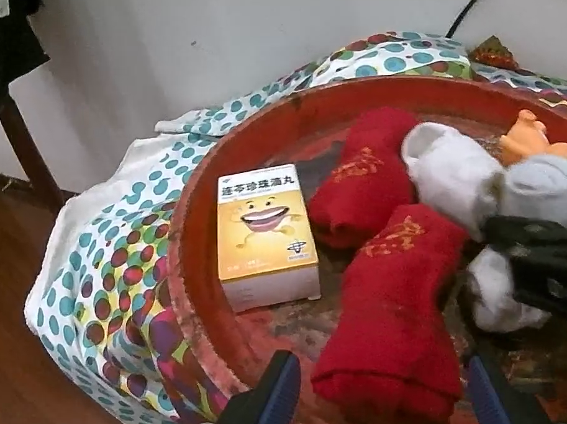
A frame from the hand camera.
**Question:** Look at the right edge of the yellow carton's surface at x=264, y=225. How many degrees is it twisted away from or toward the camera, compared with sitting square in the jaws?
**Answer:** Away by 2 degrees

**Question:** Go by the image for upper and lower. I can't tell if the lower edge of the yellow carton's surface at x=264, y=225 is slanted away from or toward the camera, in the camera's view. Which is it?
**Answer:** Toward

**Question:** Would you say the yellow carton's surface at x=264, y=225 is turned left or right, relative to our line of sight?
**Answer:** Left

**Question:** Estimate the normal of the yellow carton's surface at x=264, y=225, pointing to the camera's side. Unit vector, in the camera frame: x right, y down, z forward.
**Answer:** x=-0.13, y=-0.73, z=-0.67

